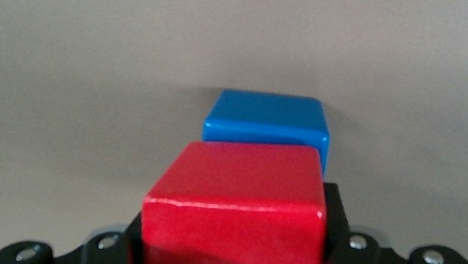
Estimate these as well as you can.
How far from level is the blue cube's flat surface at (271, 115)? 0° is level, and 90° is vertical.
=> 86 deg
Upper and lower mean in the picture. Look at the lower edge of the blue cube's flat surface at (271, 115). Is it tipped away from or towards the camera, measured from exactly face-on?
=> Towards
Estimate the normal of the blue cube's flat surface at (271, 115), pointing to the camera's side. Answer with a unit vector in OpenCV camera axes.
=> x=0.06, y=-0.90, z=-0.42
